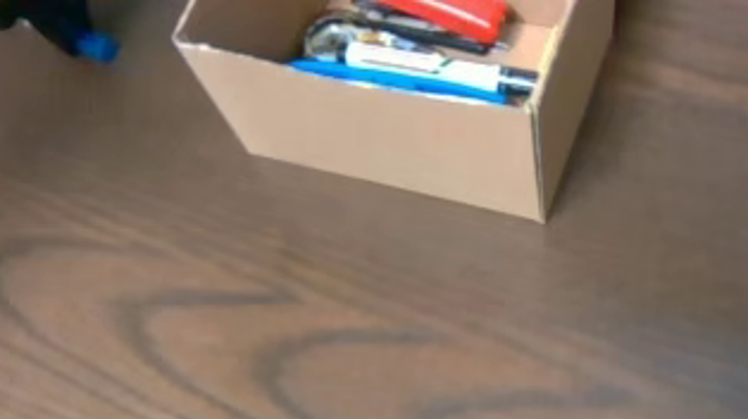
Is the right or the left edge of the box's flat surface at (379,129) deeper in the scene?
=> left
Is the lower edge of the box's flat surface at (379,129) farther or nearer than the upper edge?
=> farther
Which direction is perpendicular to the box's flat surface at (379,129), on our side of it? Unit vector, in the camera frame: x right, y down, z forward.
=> [-0.34, 0.86, -0.37]
